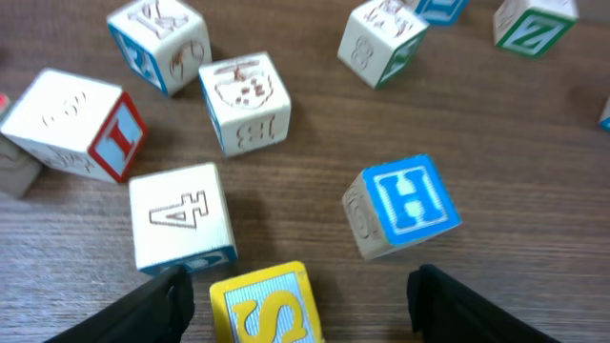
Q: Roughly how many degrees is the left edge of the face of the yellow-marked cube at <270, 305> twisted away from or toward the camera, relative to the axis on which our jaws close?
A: toward by 5 degrees
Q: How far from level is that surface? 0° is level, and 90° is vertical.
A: 2 degrees
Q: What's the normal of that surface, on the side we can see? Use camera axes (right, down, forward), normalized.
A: [0.09, -0.45, -0.89]
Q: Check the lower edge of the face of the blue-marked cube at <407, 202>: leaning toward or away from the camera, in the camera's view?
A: toward
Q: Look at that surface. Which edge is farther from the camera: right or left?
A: right
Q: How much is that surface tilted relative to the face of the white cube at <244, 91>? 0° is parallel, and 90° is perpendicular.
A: 1 degree
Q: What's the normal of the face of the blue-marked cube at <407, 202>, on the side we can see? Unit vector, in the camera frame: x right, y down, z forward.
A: [0.13, -0.41, -0.91]
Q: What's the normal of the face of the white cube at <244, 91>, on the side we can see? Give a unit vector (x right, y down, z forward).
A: [0.12, -0.41, -0.90]
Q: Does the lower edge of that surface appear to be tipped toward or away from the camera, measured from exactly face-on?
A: toward
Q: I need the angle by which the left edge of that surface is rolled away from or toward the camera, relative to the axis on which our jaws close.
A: toward by 7 degrees
